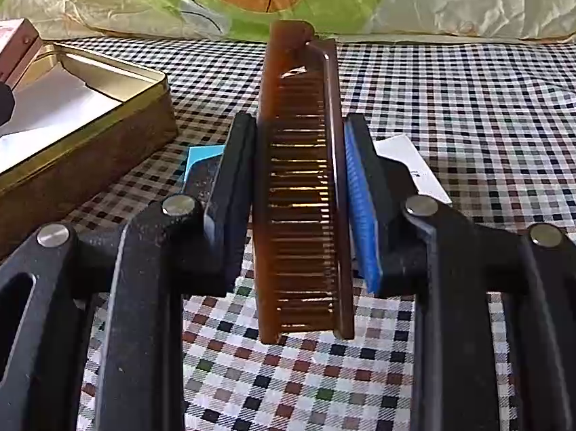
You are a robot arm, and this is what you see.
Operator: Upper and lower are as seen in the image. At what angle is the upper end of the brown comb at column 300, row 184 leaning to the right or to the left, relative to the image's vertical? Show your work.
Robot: Ends: upper column 301, row 21; lower column 299, row 343
Result: 0 degrees
